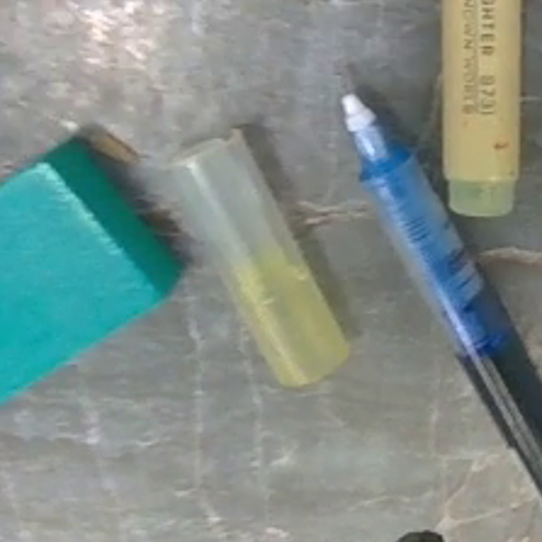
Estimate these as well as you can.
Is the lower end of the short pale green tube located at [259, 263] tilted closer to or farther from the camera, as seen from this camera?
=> Farther.
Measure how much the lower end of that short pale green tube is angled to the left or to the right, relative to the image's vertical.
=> Right by 30°.
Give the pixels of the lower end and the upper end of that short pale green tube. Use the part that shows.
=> [324, 378] and [189, 141]
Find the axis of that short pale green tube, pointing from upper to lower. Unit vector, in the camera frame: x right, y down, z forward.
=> x=0.46, y=0.87, z=0.19
